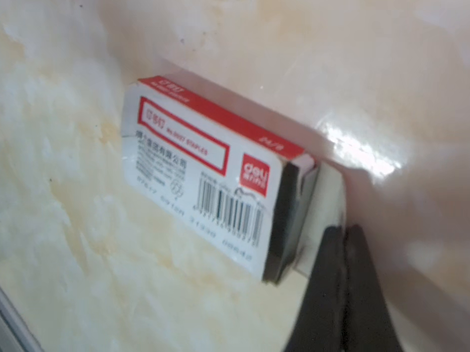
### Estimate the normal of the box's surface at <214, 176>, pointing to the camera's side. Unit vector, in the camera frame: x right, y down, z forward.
x=-0.65, y=0.32, z=-0.69

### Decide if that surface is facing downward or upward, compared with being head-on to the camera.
Down.

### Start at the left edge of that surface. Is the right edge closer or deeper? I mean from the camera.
Closer.

